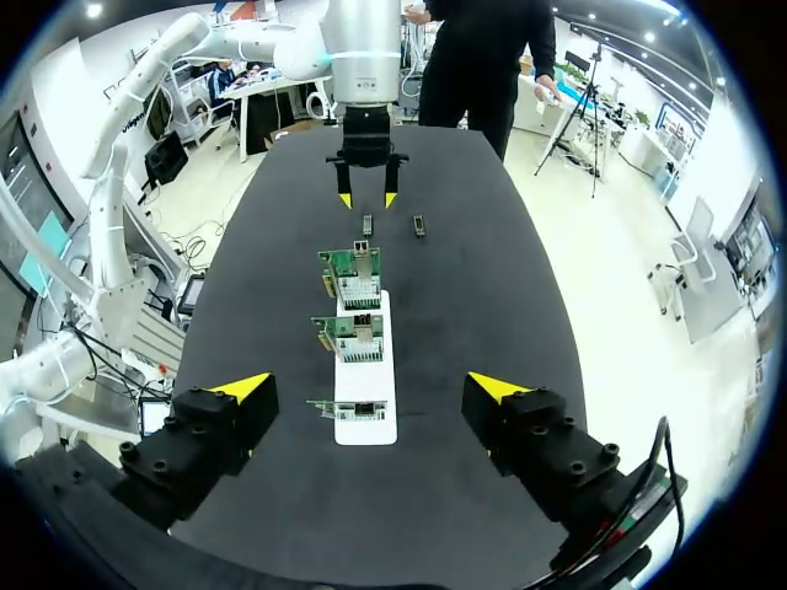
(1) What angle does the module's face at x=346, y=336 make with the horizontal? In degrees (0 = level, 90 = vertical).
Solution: 89°.
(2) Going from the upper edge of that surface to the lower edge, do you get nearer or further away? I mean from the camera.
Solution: Further away.
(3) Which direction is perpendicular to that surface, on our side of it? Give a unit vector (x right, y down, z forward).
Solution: [0.07, 0.86, -0.50]
